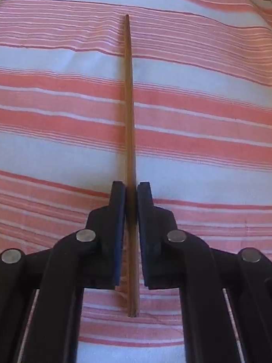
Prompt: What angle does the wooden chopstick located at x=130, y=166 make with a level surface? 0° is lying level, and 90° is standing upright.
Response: 1°

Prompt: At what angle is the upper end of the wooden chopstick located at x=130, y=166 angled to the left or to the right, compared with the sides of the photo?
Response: 1° to the left

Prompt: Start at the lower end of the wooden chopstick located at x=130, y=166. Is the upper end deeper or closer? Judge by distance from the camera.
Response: deeper

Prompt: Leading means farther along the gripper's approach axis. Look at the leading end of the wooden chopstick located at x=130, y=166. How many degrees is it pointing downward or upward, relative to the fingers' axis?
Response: 43° upward

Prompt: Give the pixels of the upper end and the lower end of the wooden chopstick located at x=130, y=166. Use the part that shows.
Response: x=127, y=14 and x=133, y=316

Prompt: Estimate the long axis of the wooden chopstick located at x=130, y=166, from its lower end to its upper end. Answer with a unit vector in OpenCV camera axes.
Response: x=-0.03, y=-0.95, z=0.32

